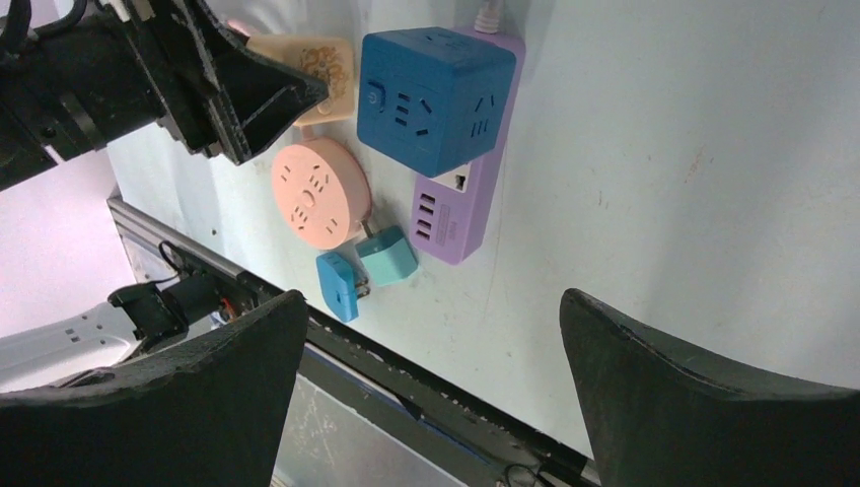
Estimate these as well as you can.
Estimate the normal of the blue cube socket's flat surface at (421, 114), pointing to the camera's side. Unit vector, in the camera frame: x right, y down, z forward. x=-0.60, y=0.39, z=-0.70
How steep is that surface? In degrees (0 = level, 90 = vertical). 3 degrees
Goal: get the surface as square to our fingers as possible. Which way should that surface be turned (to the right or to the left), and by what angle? turn it to the right by 38 degrees
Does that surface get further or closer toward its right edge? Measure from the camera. closer
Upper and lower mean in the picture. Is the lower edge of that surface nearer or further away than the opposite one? further away
